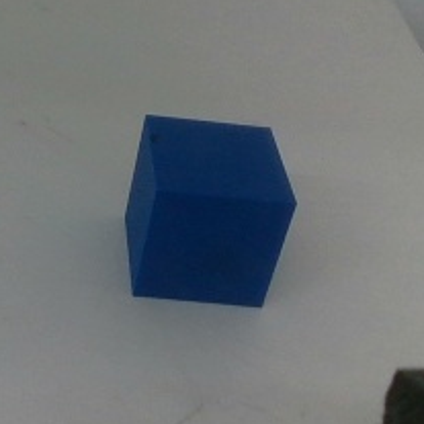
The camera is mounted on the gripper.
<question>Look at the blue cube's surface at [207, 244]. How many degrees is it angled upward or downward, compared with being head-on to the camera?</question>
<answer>43° downward</answer>
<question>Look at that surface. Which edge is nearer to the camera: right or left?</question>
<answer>The left edge</answer>
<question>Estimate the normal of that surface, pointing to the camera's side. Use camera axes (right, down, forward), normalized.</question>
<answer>(0.11, 0.65, -0.75)</answer>
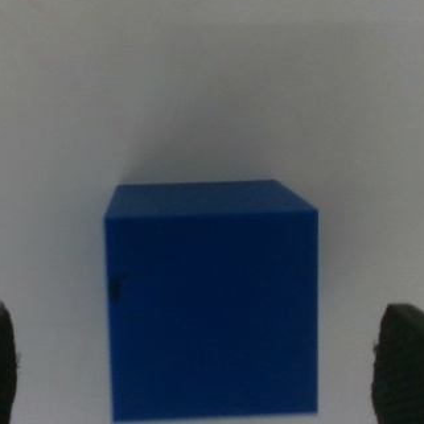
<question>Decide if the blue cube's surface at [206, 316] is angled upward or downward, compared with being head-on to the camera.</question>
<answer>Downward</answer>
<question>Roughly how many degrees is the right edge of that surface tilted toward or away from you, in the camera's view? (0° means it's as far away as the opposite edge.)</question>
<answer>4° away from me</answer>
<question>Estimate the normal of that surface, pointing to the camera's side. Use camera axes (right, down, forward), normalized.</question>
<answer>(0.07, 0.19, -0.98)</answer>
